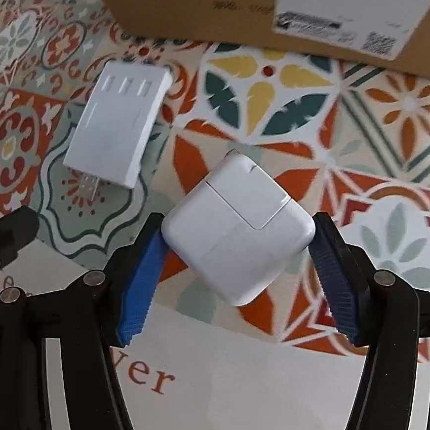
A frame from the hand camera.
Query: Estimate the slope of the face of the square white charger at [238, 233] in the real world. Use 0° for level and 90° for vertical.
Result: 8 degrees
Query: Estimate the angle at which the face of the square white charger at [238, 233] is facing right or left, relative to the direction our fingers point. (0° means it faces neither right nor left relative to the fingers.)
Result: left by 4 degrees
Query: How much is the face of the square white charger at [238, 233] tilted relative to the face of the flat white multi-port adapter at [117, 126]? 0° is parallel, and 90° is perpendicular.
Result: 7 degrees
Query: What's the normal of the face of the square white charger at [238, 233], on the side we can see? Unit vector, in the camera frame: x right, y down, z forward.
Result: x=-0.13, y=-0.01, z=-0.99
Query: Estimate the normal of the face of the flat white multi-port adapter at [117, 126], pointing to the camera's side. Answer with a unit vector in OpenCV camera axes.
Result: x=-0.18, y=-0.13, z=-0.98
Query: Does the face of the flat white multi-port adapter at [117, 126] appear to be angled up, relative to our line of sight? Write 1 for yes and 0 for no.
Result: 1
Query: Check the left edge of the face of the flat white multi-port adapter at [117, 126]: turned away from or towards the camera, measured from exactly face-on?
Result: away from the camera
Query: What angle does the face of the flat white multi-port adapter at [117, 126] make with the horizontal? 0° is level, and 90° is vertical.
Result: 2 degrees
